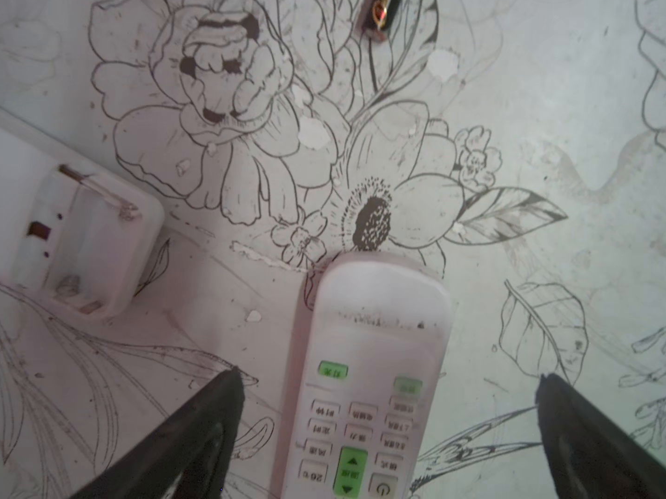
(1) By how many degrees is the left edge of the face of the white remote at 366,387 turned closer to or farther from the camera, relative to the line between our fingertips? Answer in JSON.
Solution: {"direction": "none", "degrees": 0}
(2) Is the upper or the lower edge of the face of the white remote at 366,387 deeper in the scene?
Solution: Lower.
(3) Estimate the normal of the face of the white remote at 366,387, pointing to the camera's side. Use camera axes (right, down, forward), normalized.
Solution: [-0.15, 0.27, -0.95]
